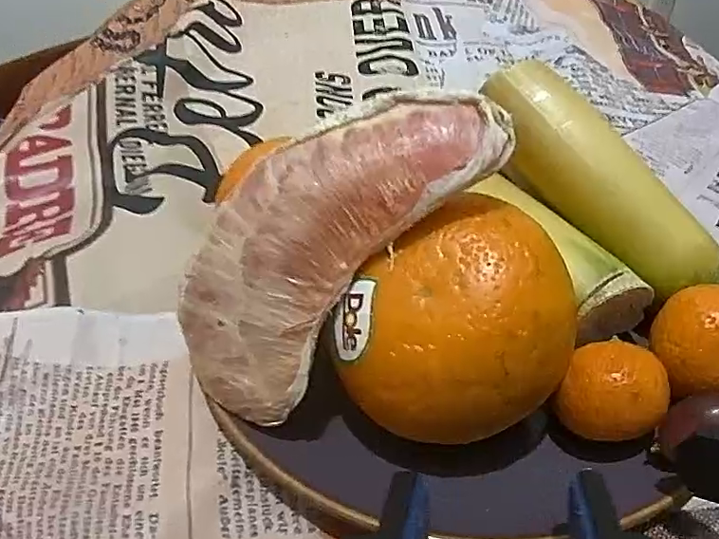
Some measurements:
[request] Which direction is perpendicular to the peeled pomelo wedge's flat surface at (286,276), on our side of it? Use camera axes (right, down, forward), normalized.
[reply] (-0.21, 0.10, -0.97)
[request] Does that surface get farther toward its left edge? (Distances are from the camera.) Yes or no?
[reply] yes
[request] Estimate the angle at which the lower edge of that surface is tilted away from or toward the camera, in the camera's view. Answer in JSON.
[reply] {"direction": "away", "degrees": 7}
